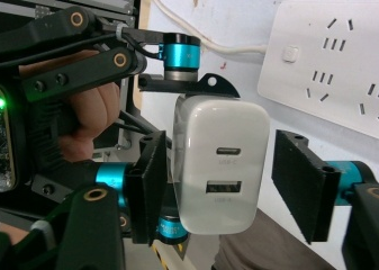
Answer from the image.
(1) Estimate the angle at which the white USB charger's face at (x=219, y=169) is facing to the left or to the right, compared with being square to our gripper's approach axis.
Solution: 5 degrees right.
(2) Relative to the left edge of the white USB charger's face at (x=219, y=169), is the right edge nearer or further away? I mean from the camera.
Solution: Further away.
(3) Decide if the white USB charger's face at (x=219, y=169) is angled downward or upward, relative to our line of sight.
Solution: Down.
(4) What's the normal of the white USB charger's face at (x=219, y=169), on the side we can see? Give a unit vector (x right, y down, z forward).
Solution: (0.08, 0.24, -0.97)
